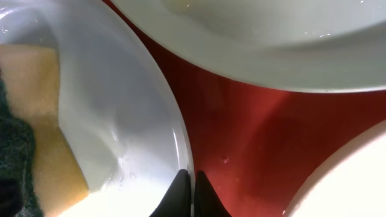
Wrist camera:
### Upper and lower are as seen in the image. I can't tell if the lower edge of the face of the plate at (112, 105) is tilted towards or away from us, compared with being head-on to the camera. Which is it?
away from us

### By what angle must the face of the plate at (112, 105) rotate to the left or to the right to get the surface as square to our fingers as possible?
turn it 14 degrees to the right

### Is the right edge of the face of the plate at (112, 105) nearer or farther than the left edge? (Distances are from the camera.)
nearer

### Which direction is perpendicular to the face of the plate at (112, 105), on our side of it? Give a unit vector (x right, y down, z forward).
(-0.23, 0.22, -0.95)

